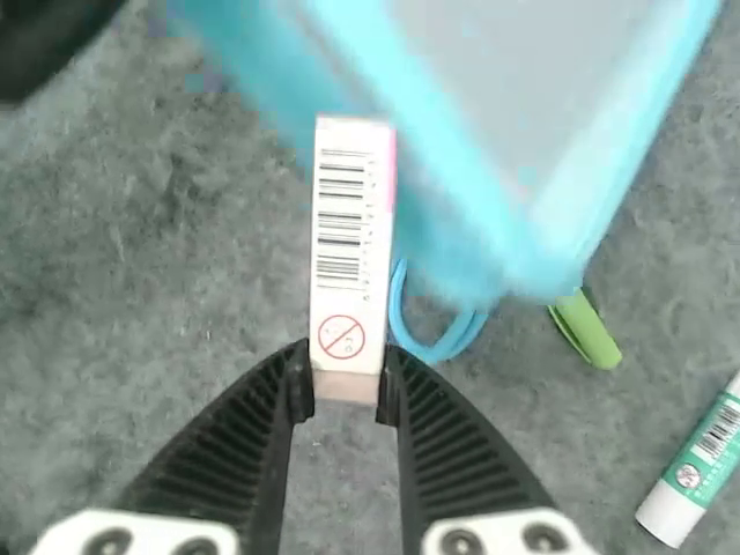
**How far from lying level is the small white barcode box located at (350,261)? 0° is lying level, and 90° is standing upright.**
4 degrees

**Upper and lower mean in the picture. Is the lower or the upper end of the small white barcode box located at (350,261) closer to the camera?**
upper

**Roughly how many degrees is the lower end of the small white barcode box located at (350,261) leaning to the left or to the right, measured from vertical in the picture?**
left by 2 degrees

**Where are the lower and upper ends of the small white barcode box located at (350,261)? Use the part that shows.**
(346,402) and (354,117)

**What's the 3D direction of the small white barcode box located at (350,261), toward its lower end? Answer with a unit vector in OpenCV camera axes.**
(-0.04, 0.98, 0.21)

